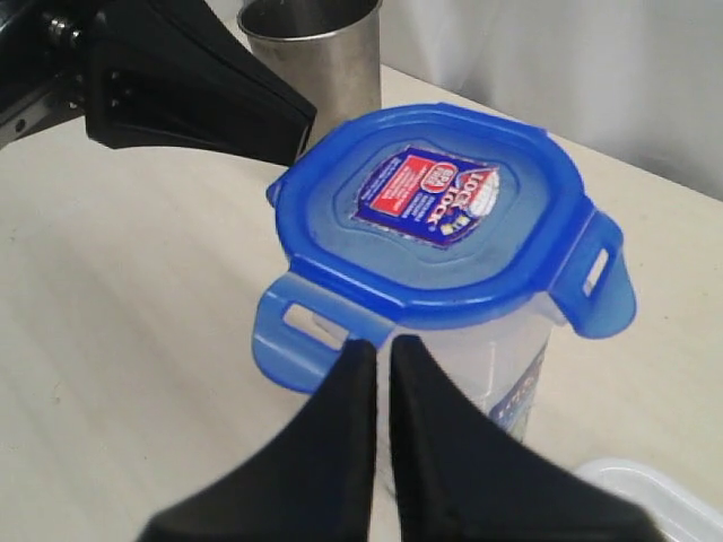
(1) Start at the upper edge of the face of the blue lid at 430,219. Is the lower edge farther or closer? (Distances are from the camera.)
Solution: Closer
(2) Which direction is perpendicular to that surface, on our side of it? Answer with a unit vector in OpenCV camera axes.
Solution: (-0.11, -0.68, -0.73)
